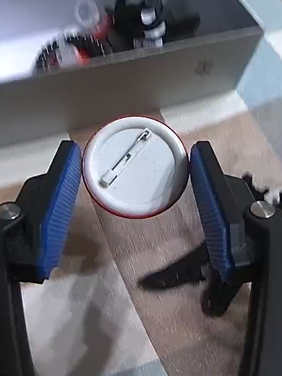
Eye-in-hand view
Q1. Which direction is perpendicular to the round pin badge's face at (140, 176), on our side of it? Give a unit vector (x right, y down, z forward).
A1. (0.03, -0.16, -0.99)

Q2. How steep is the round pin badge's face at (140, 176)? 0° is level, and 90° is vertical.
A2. 10 degrees

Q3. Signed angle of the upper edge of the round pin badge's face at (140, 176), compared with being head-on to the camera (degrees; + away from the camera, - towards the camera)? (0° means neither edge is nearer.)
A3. 11

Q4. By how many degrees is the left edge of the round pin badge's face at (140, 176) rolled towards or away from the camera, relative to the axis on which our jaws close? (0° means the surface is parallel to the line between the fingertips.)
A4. 0 degrees

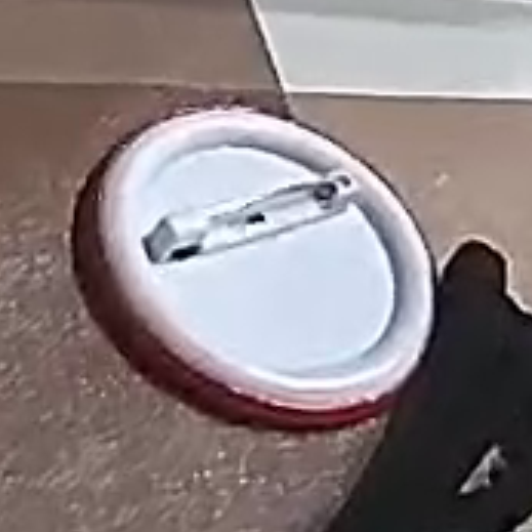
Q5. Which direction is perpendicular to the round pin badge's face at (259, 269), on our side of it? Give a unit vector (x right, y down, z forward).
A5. (0.40, -0.58, -0.71)

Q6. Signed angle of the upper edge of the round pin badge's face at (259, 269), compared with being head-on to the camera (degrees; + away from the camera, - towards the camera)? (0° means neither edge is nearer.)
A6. 39

